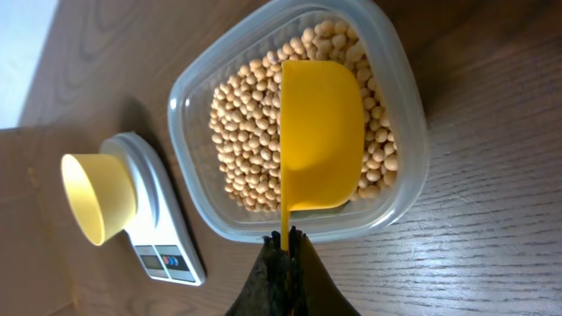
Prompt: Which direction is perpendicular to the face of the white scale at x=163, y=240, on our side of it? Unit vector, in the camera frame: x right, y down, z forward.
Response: (-0.57, 0.33, -0.75)

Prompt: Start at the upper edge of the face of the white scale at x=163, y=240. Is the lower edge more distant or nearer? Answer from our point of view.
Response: More distant

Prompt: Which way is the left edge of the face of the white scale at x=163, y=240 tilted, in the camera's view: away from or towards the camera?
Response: Away

